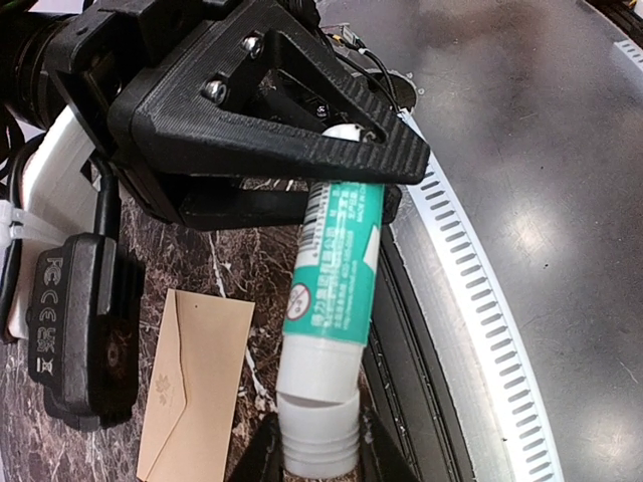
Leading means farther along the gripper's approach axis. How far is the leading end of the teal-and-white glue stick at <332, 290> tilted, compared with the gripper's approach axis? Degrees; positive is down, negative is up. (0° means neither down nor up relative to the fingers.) -48
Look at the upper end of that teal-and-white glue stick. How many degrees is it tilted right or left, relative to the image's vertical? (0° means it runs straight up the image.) right by 9 deg
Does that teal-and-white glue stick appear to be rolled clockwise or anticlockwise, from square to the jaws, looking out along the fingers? clockwise
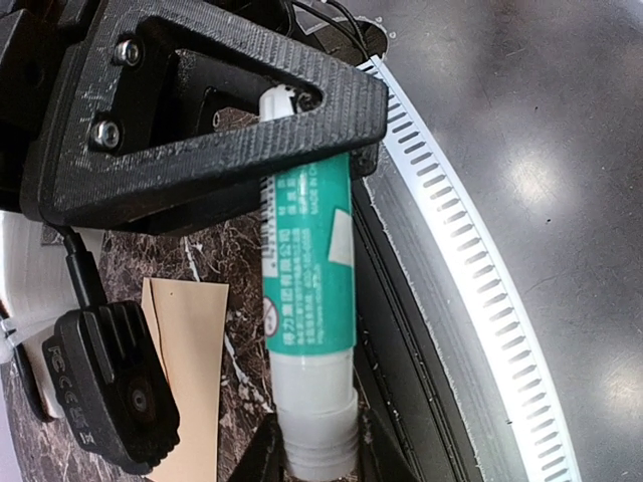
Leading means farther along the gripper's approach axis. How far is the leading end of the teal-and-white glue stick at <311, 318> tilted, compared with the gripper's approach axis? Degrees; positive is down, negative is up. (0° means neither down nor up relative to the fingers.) -66
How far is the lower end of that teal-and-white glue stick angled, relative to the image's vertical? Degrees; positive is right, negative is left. 4
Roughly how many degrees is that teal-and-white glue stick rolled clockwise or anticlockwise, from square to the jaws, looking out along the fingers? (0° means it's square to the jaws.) anticlockwise by 3 deg
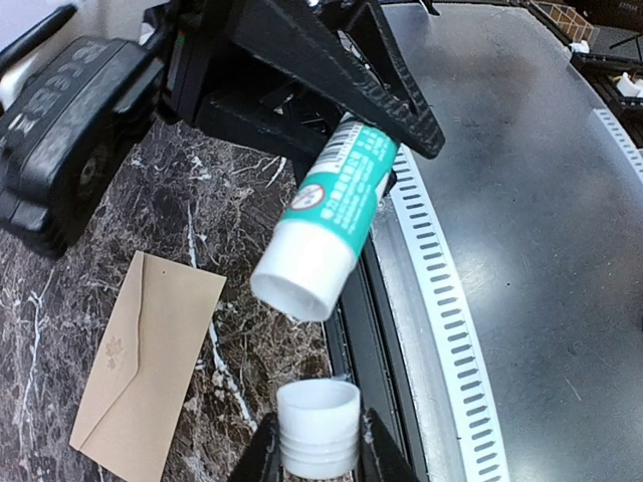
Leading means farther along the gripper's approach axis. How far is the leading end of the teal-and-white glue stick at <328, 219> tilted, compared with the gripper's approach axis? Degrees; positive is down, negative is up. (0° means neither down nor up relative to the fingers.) -34
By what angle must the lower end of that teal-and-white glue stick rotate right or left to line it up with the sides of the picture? turn it right by 25 deg
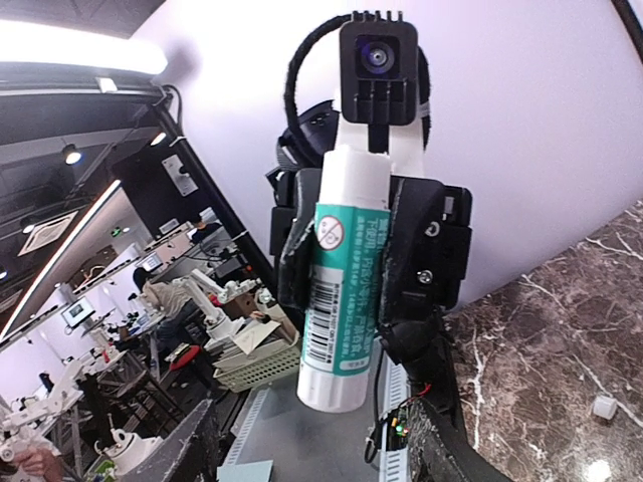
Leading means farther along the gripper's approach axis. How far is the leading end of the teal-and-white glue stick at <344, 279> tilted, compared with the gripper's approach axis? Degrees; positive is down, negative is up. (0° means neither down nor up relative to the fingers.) -68
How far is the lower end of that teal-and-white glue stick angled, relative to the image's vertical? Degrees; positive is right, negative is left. -5
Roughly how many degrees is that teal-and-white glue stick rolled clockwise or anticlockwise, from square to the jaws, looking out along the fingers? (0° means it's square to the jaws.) clockwise by 5 deg
